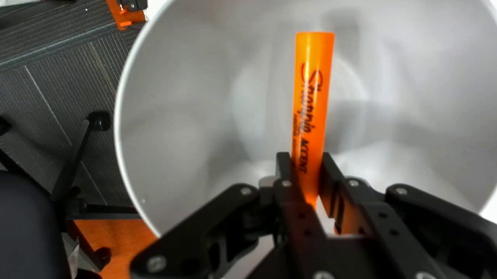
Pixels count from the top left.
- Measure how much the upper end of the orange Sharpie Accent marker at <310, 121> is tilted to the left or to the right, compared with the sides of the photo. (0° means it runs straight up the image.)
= to the right by 3°
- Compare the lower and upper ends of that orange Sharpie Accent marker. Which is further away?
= the lower end
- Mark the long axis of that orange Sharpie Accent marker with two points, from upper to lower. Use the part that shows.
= <315, 31> and <304, 208>
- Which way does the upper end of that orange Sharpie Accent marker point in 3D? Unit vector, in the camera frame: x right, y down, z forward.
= x=-0.02, y=-0.93, z=-0.37
